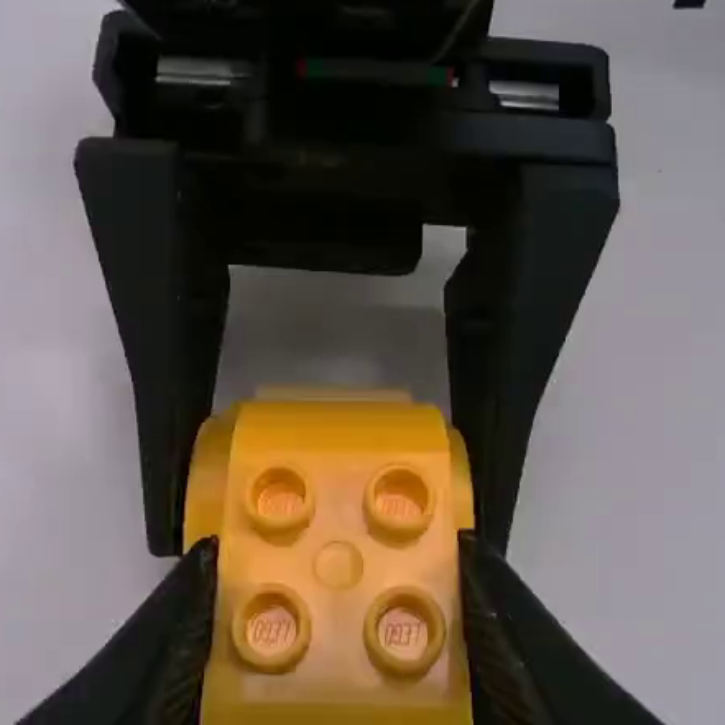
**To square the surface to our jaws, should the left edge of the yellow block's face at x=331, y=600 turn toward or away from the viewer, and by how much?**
Turn it away from the viewer by 2 degrees

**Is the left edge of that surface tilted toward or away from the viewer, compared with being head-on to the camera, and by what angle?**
Toward by 1 degree

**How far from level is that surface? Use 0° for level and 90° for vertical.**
9 degrees

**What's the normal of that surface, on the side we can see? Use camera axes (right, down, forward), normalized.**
x=0.07, y=-0.45, z=-0.89

